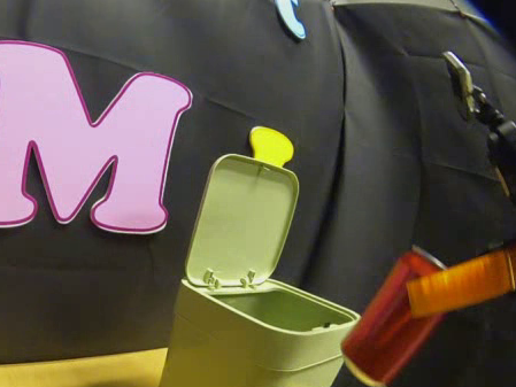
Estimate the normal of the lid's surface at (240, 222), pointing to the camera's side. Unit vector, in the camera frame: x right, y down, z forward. [0.75, 0.14, -0.65]
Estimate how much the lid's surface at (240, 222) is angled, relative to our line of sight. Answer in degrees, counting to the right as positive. 47
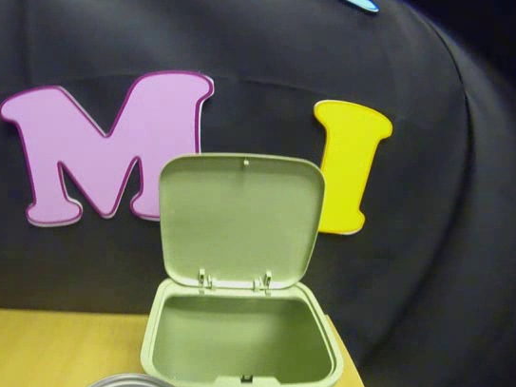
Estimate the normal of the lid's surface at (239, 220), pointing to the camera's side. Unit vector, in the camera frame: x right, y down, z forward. [0.15, 0.33, -0.93]
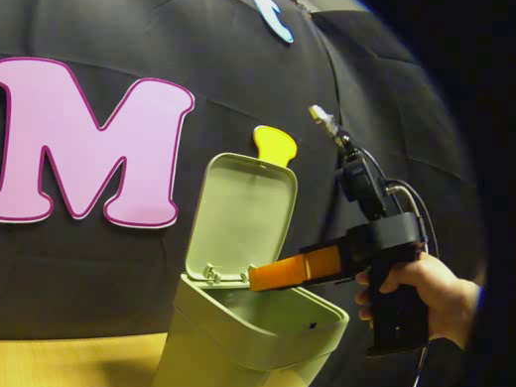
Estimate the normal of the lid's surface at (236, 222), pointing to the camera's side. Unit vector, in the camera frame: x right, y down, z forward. [0.71, 0.15, -0.68]
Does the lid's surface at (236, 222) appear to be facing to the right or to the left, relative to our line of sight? to the right
